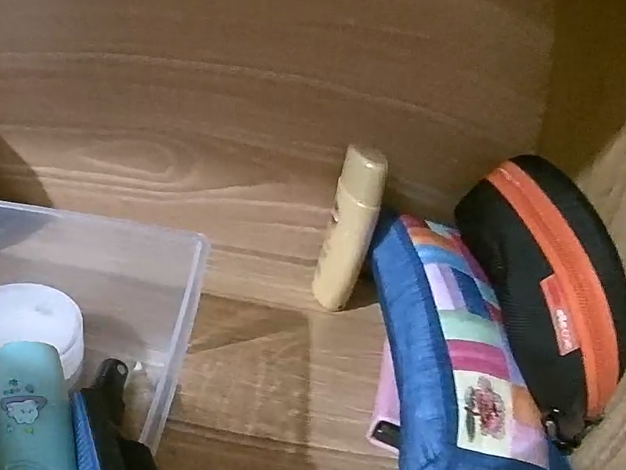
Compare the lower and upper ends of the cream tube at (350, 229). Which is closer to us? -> upper
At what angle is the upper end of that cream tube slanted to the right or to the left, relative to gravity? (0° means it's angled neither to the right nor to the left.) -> left by 1°
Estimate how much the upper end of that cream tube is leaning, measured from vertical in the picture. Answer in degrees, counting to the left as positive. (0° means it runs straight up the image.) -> -15
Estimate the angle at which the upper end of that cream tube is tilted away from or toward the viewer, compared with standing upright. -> toward by 2°
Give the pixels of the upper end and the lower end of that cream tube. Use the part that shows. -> (369, 148) and (324, 309)
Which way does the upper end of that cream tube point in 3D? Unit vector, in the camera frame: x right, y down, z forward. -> x=0.24, y=-0.84, z=-0.49
